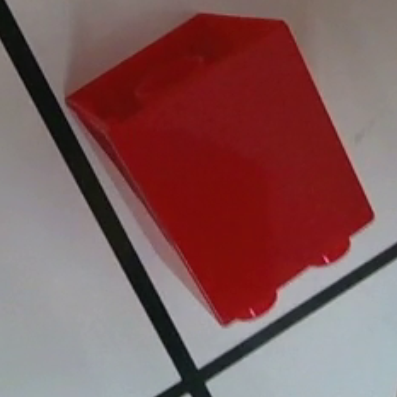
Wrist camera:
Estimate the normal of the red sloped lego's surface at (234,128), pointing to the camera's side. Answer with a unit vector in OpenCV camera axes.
(0.32, 0.35, -0.88)
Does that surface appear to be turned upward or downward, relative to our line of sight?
Down.
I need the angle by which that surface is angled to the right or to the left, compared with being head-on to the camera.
Right by 22 deg.
